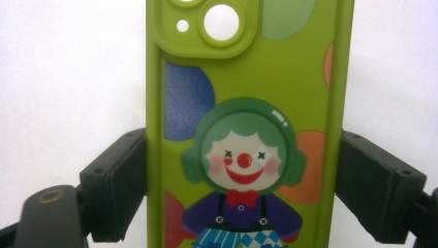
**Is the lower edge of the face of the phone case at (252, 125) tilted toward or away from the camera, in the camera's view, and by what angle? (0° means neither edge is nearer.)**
8 degrees away from the camera

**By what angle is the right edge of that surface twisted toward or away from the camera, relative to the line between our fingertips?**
1 degree toward the camera

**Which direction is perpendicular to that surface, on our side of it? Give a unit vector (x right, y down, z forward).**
x=-0.02, y=0.13, z=-0.99

